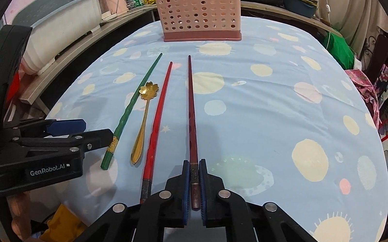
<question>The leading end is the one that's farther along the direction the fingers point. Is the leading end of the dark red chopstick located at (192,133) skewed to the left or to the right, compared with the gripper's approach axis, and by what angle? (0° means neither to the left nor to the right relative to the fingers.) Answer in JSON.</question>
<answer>{"direction": "left", "degrees": 3}</answer>
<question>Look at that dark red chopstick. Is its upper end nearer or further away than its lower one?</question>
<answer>Further away.</answer>
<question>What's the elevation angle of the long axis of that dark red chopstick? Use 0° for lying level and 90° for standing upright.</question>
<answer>2 deg.</answer>
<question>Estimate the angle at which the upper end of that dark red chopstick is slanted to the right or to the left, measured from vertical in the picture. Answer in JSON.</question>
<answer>{"direction": "left", "degrees": 3}</answer>
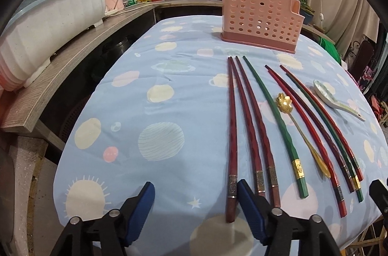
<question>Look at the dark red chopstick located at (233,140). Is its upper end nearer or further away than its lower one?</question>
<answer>Further away.</answer>
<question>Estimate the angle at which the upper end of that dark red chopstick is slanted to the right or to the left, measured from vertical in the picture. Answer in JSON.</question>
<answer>{"direction": "none", "degrees": 0}</answer>
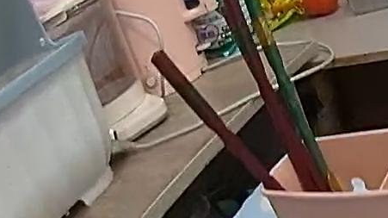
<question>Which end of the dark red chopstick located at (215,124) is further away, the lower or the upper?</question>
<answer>Lower.</answer>
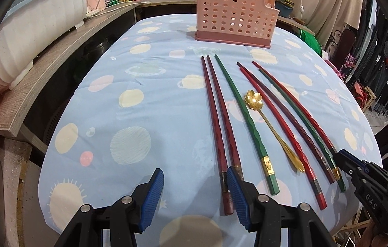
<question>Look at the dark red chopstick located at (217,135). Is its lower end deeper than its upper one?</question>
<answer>No.</answer>
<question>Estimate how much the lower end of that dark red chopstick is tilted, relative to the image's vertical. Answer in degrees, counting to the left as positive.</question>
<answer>-10</answer>
